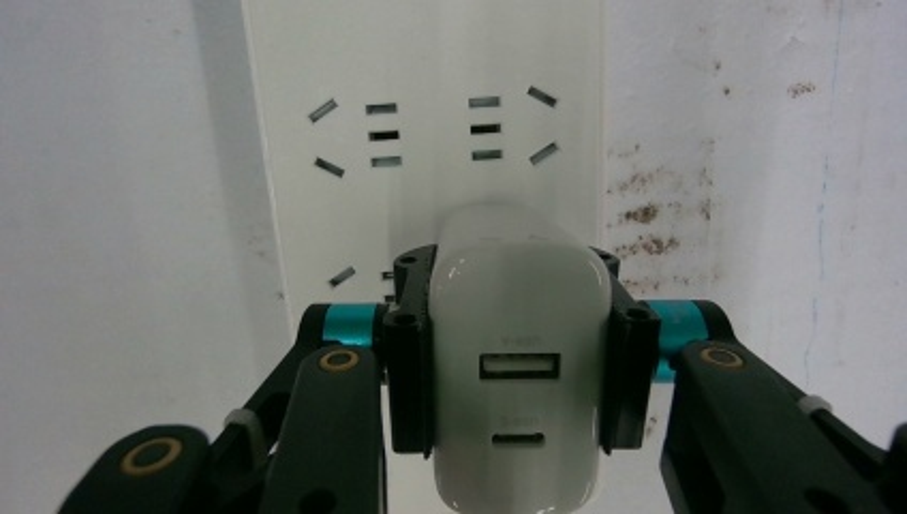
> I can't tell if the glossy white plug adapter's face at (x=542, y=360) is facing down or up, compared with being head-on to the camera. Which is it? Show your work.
Normal (right, down, forward): (0.03, 0.22, -0.98)
Result: Down.
